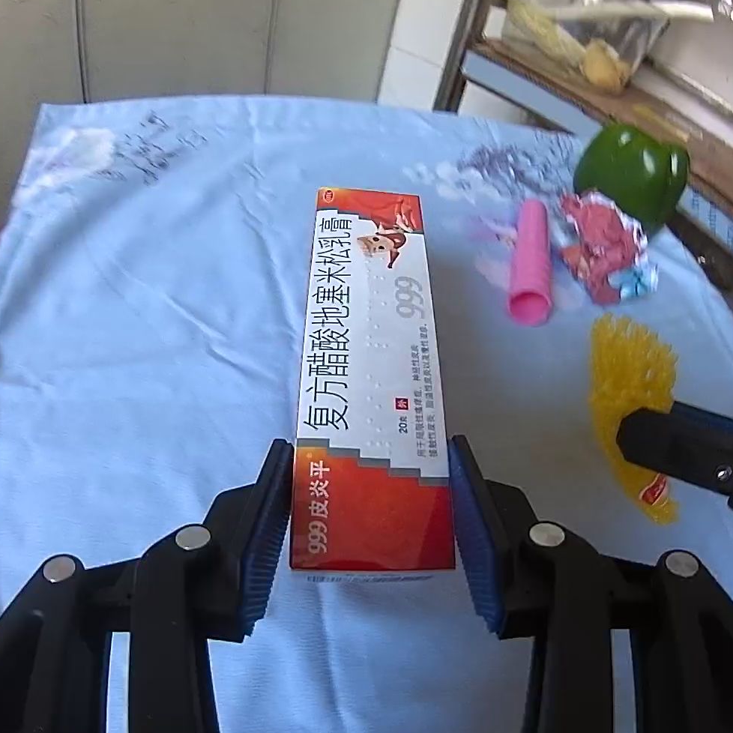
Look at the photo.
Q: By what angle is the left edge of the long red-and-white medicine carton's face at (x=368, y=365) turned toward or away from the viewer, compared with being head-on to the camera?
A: 8 deg toward the viewer
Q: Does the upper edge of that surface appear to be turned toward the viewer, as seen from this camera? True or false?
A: false
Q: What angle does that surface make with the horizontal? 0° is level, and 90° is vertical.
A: 6 deg
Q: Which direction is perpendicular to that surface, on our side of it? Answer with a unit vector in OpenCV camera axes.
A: (0.12, -0.51, -0.85)
